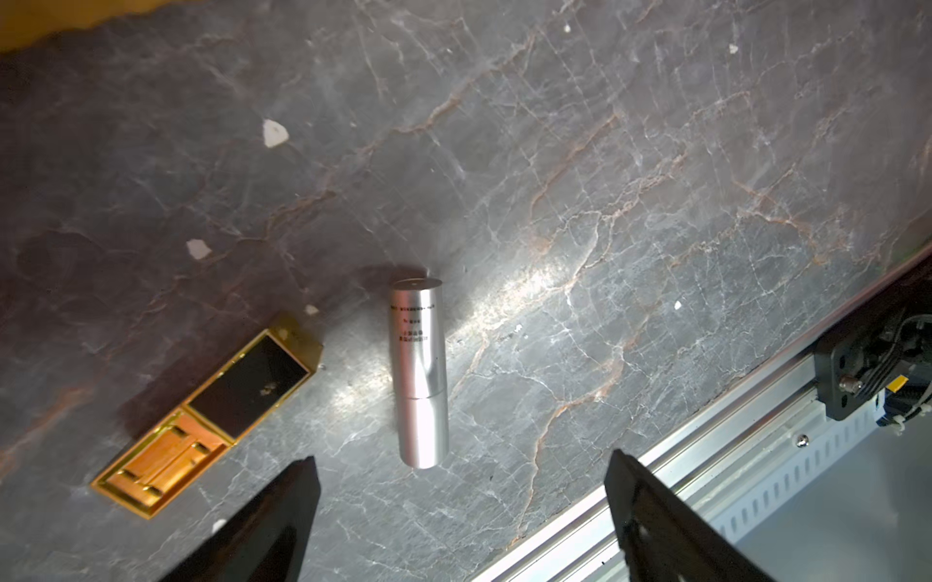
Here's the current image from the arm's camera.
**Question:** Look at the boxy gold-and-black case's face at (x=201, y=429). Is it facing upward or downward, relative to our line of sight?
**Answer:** down

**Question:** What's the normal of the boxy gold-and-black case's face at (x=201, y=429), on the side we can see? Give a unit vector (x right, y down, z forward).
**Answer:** x=0.27, y=0.26, z=-0.93

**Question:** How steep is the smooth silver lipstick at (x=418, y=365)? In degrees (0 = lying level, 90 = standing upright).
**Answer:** 0 degrees

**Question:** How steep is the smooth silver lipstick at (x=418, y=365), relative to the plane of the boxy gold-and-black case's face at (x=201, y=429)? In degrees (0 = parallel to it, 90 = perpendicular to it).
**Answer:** 2 degrees

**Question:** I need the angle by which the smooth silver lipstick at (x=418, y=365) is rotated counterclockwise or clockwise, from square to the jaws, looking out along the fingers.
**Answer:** CCW by 2 degrees

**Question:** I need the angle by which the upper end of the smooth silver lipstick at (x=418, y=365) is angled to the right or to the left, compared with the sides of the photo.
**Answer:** left by 5 degrees

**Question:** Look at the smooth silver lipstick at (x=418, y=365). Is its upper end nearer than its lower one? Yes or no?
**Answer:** yes

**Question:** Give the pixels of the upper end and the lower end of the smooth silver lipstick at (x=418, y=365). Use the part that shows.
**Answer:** (x=410, y=273) and (x=426, y=469)

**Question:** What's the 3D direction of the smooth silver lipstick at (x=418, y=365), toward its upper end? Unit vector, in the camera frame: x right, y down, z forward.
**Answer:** x=-0.04, y=-0.97, z=-0.25

